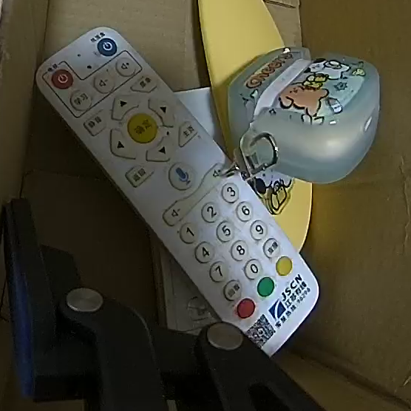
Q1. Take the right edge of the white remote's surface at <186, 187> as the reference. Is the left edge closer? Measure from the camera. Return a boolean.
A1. True

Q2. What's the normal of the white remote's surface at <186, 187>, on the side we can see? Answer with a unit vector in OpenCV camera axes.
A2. [0.36, -0.14, -0.92]

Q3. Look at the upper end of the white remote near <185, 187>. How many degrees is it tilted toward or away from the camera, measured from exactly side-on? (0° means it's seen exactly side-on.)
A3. Toward by 5 deg

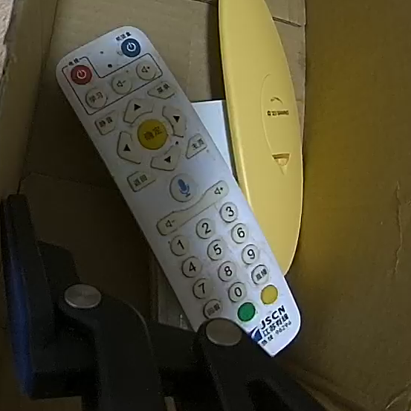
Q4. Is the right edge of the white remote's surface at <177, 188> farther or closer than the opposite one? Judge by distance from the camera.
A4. Farther

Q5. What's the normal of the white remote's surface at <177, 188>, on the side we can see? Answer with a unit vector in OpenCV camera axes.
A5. [0.38, -0.13, -0.92]

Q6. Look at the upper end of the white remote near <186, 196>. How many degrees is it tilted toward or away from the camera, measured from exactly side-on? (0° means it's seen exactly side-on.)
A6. Toward by 4 deg

